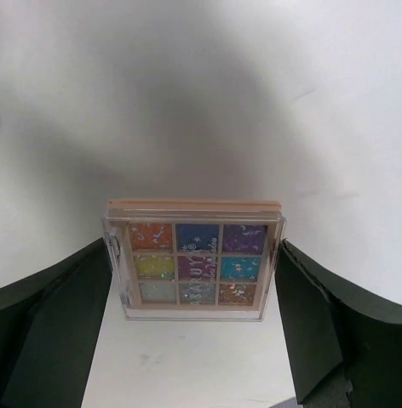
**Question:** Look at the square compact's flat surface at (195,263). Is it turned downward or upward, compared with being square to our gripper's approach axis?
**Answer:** up

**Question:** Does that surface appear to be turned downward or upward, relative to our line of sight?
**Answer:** down

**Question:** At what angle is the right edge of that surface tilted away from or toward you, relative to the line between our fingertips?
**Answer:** 2 degrees away

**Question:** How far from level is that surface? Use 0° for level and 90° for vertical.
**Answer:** 2 degrees

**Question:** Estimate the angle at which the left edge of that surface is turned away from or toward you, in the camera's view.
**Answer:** 0 degrees

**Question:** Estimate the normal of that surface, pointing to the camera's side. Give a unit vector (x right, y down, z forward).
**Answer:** (0.01, 0.60, -0.80)

